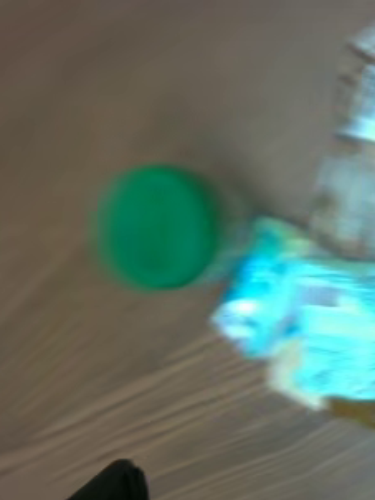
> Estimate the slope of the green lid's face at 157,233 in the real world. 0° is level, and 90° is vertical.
3 degrees
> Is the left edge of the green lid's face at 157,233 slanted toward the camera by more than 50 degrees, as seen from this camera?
no
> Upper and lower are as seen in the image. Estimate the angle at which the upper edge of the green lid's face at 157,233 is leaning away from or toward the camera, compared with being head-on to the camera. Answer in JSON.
{"direction": "toward", "degrees": 2}
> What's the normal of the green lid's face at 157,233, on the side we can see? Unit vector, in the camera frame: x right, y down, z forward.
x=-0.44, y=0.05, z=-0.90
